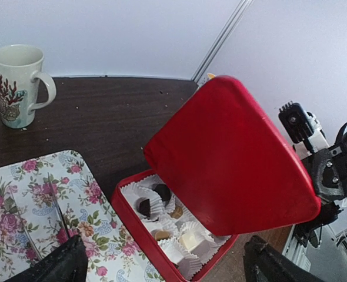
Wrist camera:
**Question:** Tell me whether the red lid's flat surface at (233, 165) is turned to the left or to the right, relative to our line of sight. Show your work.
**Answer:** Normal (right, down, forward): x=-0.58, y=0.45, z=-0.68
Result: to the left

